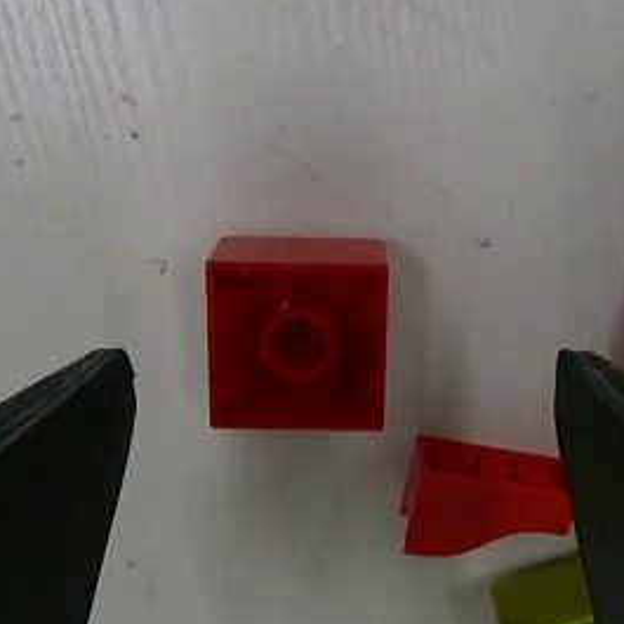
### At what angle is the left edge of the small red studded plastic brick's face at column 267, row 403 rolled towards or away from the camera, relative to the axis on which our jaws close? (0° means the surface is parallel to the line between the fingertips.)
Towards the camera by 1 deg.

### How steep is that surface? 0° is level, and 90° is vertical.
2 deg.

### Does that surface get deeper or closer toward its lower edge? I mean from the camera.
Deeper.

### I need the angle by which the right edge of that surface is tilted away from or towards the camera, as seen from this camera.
Towards the camera by 6 deg.

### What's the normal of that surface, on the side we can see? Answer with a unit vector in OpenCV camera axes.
x=-0.05, y=0.36, z=-0.93

